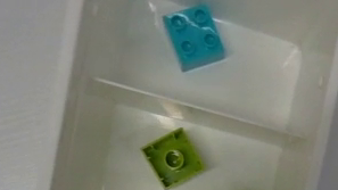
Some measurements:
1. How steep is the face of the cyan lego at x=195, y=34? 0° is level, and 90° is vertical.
1°
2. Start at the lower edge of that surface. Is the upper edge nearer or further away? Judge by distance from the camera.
further away
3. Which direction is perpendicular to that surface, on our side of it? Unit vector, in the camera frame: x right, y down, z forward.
[-0.06, -0.19, -0.98]
